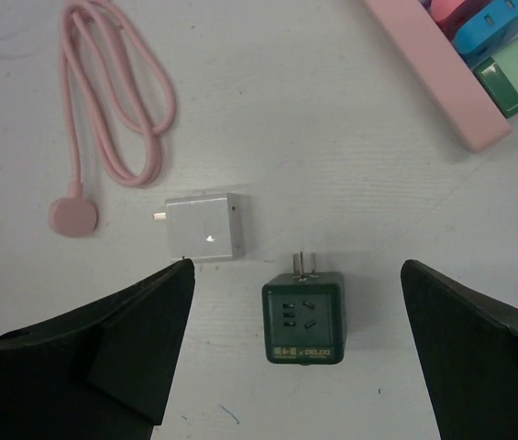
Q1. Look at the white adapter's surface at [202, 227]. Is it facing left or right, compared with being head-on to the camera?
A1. left

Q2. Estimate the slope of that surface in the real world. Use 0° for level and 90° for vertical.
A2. 0 deg

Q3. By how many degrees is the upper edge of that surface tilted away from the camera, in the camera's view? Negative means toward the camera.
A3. -2

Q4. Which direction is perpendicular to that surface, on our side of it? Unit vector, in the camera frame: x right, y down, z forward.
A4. [-0.28, 0.01, -0.96]

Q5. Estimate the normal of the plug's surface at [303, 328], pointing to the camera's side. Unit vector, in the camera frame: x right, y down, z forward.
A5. [-0.30, -0.01, -0.95]

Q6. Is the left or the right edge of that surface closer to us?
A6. right

